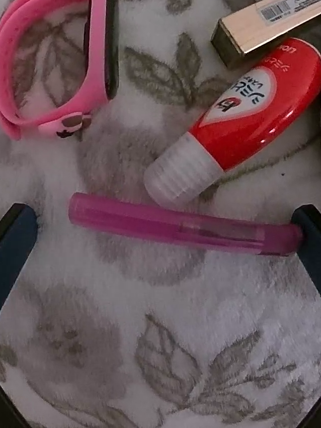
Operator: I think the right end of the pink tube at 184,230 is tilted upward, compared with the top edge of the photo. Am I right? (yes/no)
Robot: no
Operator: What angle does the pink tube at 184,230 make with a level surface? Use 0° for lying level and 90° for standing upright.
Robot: 3 deg
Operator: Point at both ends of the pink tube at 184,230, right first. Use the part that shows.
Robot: 301,241 and 68,208
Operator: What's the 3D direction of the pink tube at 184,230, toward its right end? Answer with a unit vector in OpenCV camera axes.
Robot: x=0.99, y=0.16, z=0.01
